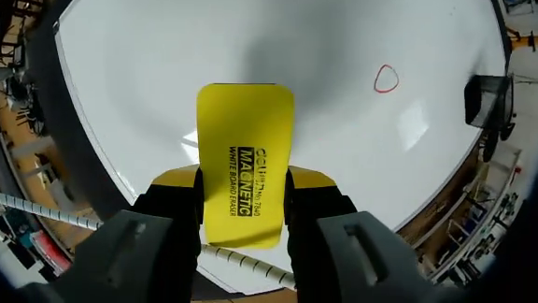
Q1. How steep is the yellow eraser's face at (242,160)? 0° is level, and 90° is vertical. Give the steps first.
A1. Normal (right, down, forward): x=0.09, y=0.30, z=-0.95
Up: x=0.06, y=0.38, z=-0.92
Result: 5°.

